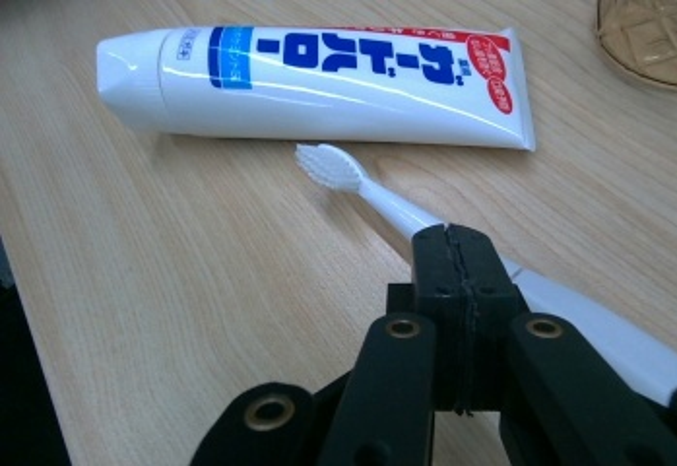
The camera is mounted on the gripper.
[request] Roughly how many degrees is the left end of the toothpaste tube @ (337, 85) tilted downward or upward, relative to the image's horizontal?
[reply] 1° up
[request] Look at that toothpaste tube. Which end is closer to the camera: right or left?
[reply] Right
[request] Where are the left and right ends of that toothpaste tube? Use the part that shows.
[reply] (96, 80) and (541, 90)
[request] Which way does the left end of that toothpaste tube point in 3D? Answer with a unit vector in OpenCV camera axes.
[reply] x=-0.98, y=-0.03, z=0.18
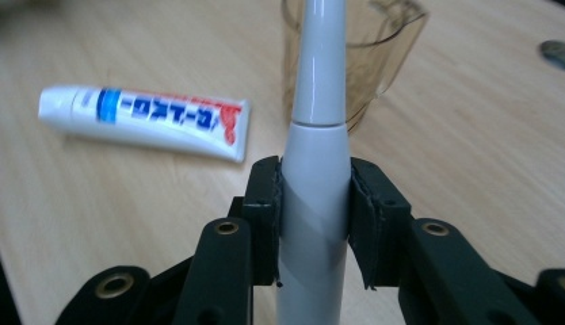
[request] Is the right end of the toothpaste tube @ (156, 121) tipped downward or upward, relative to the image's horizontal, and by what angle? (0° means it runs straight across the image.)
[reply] 8° down
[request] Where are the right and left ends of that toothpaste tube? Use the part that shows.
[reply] (246, 133) and (39, 104)
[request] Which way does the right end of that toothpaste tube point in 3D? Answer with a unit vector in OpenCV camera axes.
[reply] x=0.99, y=0.13, z=0.11
